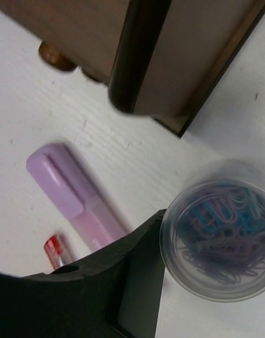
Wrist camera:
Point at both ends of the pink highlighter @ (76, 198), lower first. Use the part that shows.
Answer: (110, 245) and (40, 148)
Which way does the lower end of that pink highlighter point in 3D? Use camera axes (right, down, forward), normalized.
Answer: (0.54, 0.84, -0.01)
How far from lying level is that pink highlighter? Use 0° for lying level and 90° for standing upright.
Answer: 2°
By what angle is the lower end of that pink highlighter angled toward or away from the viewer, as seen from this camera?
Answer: toward the viewer by 1°
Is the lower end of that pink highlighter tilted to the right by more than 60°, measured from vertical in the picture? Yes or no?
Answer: no
